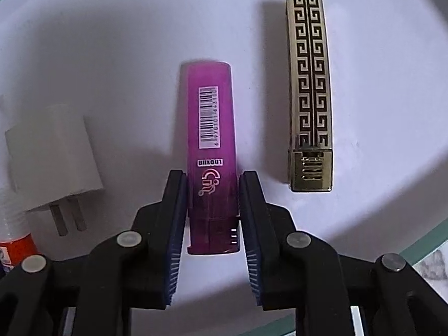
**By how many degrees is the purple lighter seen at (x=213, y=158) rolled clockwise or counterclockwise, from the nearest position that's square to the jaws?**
1° counterclockwise

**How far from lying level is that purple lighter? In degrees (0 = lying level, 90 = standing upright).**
7°

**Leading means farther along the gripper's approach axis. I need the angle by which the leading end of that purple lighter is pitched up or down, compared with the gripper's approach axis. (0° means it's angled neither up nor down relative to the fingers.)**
56° up

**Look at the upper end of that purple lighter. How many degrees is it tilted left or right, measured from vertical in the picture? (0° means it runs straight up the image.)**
1° left

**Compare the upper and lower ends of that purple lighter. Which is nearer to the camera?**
The lower end

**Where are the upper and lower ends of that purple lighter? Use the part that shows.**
(x=211, y=61) and (x=215, y=254)

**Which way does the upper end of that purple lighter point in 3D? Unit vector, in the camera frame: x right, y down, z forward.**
(-0.03, -0.99, 0.11)

